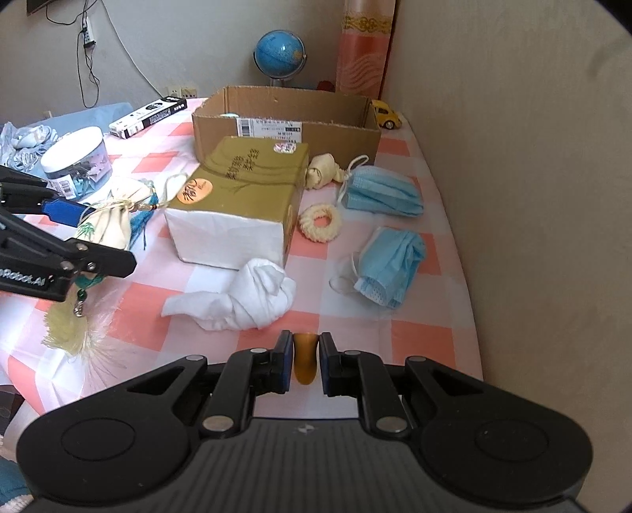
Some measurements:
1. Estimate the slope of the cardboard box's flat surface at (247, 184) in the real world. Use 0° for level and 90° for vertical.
1°.
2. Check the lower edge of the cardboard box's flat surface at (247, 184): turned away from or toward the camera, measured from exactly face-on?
Toward.
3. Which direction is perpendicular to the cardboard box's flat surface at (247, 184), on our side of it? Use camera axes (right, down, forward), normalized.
(0.11, -0.66, -0.75)
